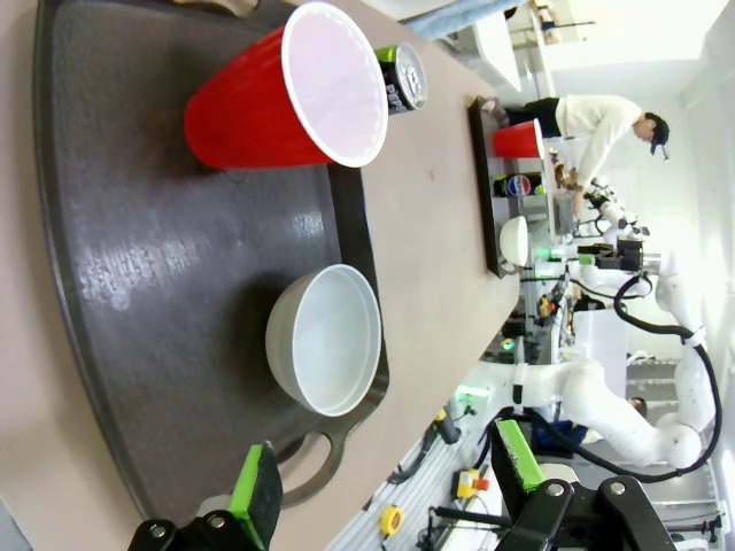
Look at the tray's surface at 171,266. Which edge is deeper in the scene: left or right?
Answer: right
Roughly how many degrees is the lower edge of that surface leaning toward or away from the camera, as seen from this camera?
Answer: 2 degrees toward
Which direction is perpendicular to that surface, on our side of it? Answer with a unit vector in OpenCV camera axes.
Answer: [0.86, -0.02, -0.52]
